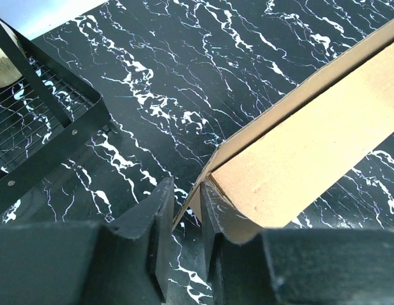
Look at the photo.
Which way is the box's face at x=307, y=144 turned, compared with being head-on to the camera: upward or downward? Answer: Up
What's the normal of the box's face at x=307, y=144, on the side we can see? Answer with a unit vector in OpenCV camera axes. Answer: [0.07, -0.33, -0.94]
